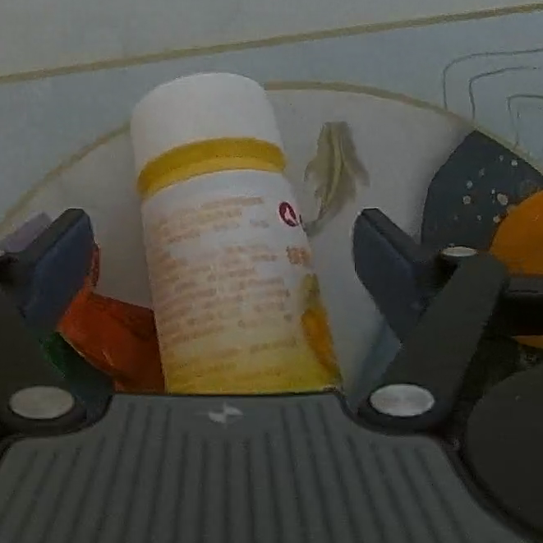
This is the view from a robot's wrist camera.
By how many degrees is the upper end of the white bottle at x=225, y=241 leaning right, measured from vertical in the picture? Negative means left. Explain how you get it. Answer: Ends: upper x=195, y=74; lower x=257, y=406
Result: -11
